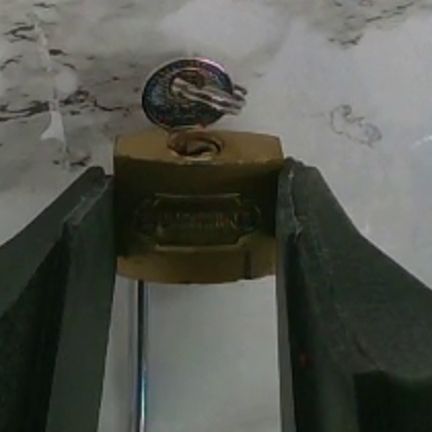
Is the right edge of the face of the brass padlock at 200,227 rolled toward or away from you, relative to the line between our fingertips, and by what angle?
3 degrees away from me.
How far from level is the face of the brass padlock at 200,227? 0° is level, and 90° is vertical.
10 degrees.
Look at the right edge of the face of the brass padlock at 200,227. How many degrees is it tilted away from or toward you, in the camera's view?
1 degree away from me.
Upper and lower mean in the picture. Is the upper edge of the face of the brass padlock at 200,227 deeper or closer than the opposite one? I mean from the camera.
Closer.
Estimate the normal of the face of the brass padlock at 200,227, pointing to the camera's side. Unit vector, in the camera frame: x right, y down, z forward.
x=0.03, y=0.22, z=-0.97
